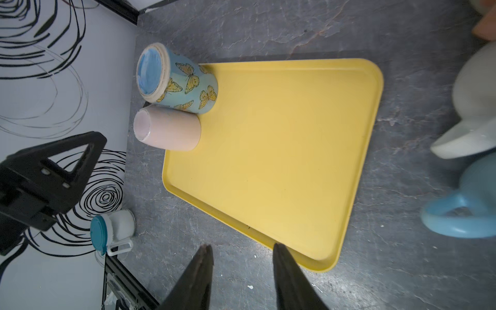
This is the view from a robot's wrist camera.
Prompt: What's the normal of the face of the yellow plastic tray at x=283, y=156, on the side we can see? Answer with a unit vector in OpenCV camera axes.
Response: [-0.50, 0.01, -0.86]

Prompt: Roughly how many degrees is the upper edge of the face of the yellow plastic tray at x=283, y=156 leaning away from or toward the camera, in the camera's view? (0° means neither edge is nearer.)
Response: 1° toward the camera

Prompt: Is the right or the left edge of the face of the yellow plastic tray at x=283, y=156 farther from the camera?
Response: The left edge

